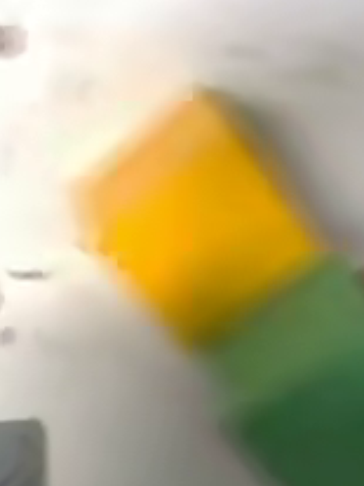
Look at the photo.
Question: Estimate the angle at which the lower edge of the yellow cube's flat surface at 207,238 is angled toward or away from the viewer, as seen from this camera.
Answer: Away by 18°

